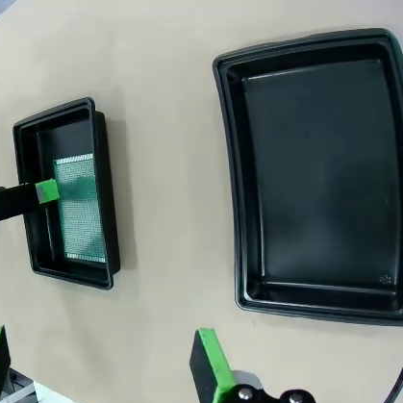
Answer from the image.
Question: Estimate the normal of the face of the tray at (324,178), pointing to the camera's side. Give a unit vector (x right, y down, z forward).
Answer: x=-0.43, y=0.11, z=-0.90

